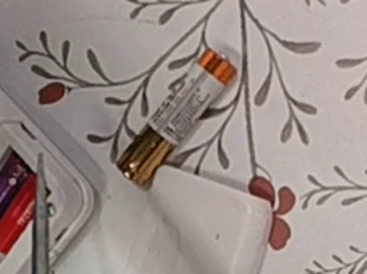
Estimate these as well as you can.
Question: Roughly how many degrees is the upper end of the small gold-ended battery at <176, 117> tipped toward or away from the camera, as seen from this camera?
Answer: 7° toward the camera

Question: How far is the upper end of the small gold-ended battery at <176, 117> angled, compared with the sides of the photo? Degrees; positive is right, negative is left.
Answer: 39

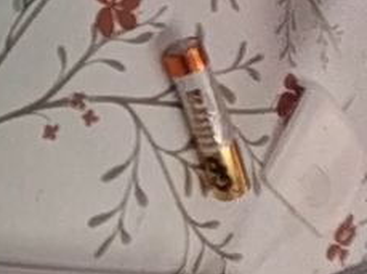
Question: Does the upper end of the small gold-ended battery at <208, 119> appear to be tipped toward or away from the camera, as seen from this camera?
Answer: toward the camera

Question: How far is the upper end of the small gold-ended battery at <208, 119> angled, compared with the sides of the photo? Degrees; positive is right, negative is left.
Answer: -19

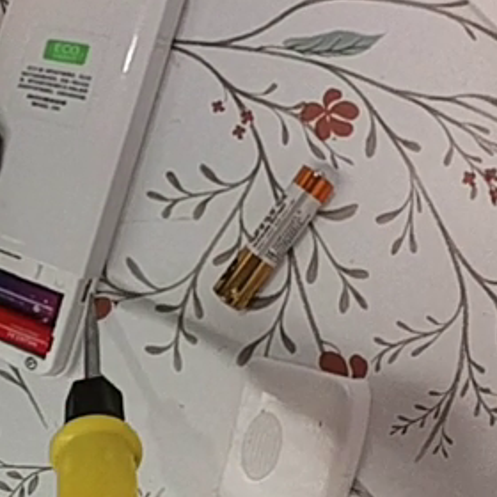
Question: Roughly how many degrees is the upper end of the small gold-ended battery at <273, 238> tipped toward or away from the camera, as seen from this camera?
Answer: 6° toward the camera

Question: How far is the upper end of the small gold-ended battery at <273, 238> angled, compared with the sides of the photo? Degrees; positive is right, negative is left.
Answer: 36

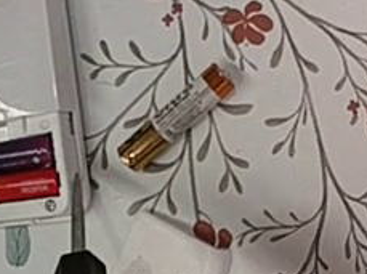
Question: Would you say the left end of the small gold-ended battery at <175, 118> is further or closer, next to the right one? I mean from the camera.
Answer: further

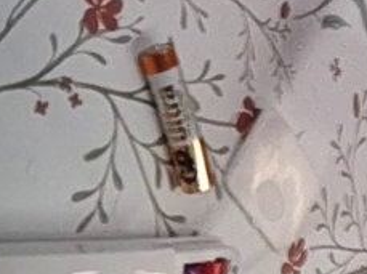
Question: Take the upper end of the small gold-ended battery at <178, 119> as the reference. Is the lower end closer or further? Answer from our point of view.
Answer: further

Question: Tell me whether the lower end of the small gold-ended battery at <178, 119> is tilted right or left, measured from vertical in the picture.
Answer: right

